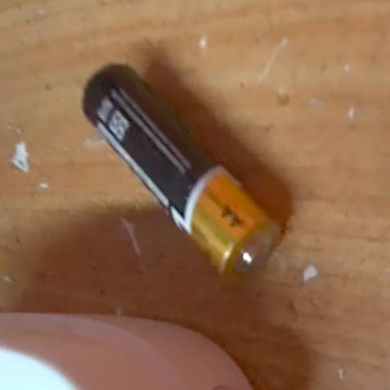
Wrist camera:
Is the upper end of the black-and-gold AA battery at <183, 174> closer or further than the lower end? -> Further
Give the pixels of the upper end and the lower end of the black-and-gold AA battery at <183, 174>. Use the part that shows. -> <96, 72> and <260, 264>
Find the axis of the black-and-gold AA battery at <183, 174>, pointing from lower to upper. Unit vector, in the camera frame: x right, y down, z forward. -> x=-0.56, y=-0.62, z=0.55
